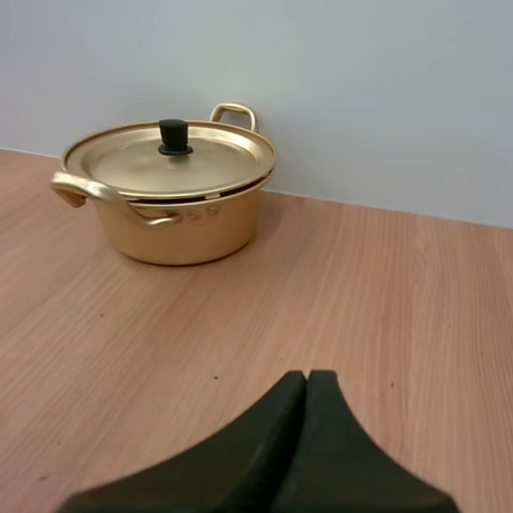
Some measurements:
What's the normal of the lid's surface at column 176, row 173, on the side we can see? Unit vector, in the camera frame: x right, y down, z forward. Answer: [-0.03, -0.84, -0.54]
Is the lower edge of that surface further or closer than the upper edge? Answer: closer
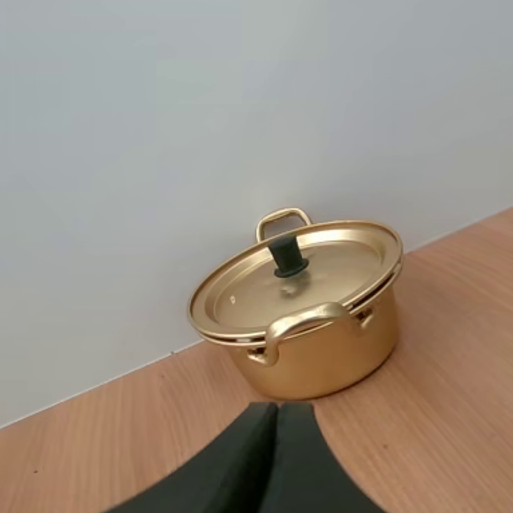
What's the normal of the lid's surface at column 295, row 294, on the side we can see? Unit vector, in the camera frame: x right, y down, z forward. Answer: [-0.35, -0.88, -0.33]
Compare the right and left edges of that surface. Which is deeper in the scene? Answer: left
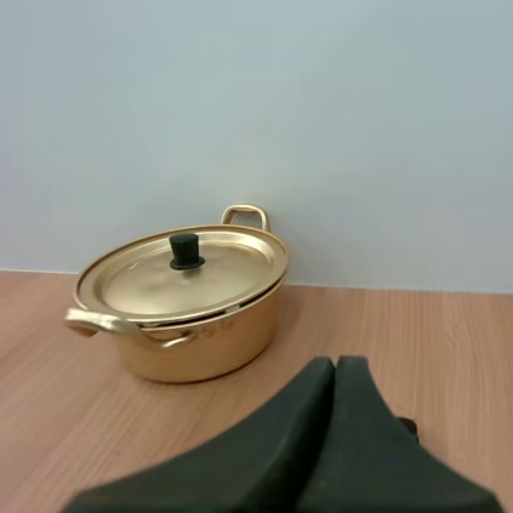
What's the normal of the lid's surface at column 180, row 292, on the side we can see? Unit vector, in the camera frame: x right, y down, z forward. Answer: [-0.12, -0.91, -0.40]
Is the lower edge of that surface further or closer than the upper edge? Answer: closer
